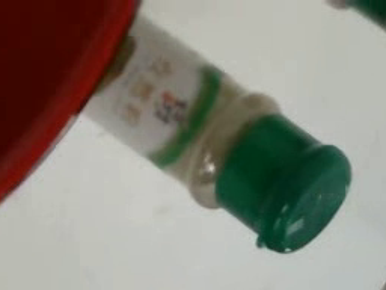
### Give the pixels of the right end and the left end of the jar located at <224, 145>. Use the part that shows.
<331, 220> and <106, 64>

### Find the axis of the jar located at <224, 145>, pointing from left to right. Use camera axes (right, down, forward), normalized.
[0.74, 0.51, -0.44]

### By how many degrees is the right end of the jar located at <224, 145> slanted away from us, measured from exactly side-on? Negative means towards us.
-25

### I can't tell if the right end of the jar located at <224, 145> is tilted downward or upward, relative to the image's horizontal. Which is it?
Downward.

